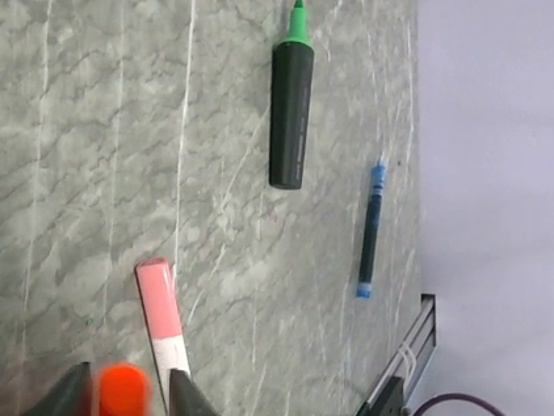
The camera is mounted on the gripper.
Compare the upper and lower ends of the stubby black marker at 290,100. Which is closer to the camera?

Lower.

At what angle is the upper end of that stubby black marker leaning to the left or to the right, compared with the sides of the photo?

4 deg right.

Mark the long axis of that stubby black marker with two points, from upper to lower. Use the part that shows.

297,0 and 284,188

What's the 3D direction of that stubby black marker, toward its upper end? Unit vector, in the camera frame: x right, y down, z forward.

(0.05, -0.99, 0.10)

